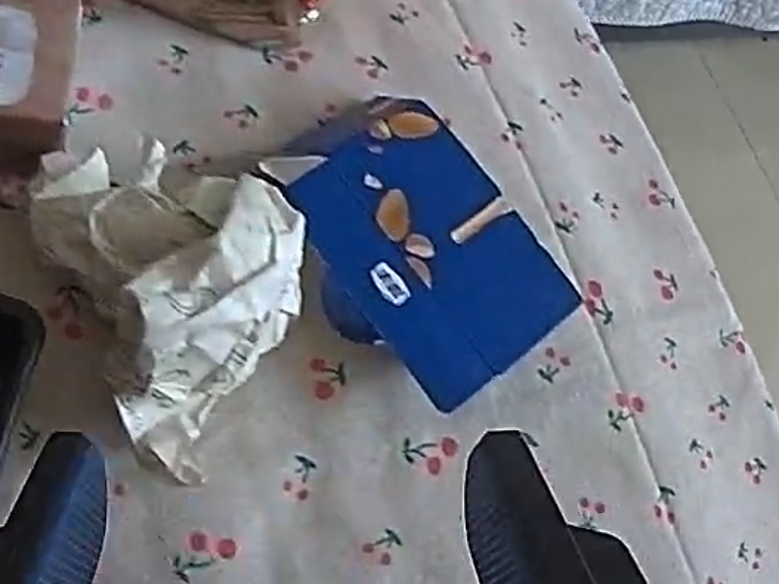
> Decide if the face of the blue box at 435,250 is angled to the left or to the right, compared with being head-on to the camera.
Right.
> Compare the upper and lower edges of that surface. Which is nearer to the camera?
Lower.
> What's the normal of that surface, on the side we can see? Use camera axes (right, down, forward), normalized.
[0.35, -0.37, -0.86]
